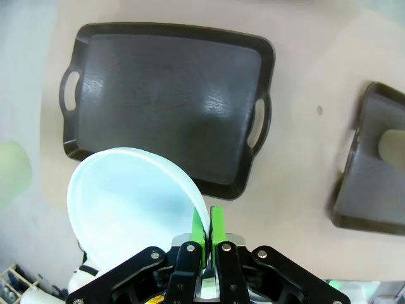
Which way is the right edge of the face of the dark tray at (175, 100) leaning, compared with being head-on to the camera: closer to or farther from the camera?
closer
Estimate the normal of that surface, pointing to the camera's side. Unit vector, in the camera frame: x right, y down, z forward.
x=-0.17, y=0.22, z=-0.96
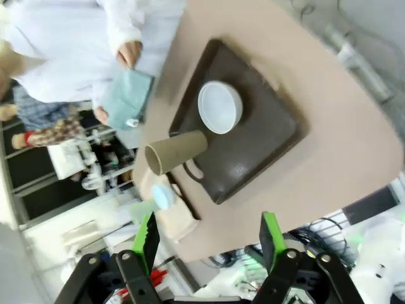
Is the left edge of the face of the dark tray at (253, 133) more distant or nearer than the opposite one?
more distant
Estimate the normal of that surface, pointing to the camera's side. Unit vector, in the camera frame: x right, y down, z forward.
x=-0.74, y=0.35, z=-0.58
